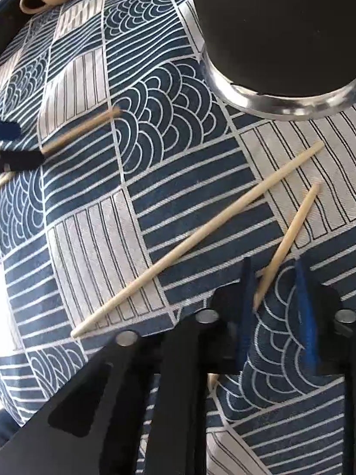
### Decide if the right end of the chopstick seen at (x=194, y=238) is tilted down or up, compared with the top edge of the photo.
Up

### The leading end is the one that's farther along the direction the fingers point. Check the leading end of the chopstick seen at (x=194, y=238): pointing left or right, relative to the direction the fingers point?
Right

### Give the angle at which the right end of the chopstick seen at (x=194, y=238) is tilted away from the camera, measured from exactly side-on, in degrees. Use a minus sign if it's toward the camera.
-16

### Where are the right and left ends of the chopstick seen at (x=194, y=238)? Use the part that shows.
(x=323, y=142) and (x=71, y=336)

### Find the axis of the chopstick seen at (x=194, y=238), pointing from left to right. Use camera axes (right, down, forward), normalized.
(0.77, -0.59, -0.23)

